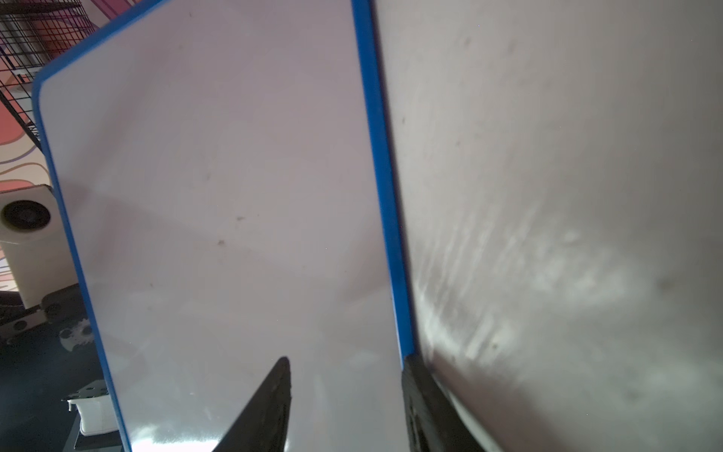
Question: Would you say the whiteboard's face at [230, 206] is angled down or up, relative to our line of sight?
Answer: Down

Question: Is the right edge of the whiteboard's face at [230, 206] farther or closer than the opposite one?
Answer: Closer

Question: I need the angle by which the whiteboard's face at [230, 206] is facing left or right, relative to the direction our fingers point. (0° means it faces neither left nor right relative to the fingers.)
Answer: 18° left

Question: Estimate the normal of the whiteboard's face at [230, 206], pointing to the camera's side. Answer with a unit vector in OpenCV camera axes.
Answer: [-0.26, 0.21, -0.94]

